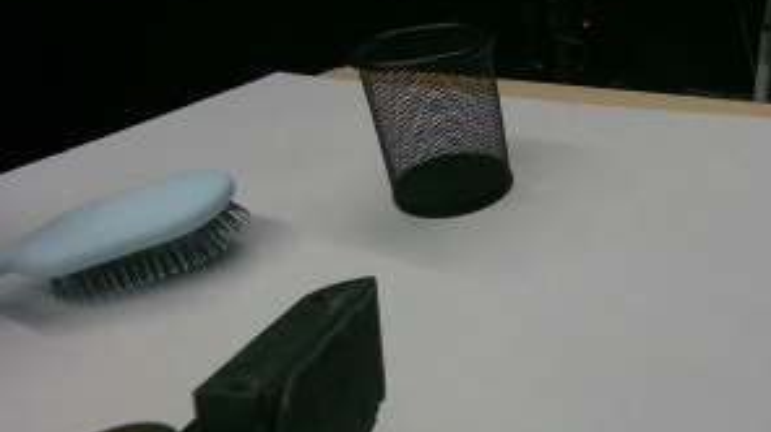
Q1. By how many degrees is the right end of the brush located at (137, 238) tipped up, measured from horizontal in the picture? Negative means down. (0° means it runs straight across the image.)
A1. 19

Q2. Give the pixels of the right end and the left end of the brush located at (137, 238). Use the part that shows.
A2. (242, 201) and (9, 283)

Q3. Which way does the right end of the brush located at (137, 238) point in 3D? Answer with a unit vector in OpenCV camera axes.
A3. x=0.93, y=-0.38, z=0.04

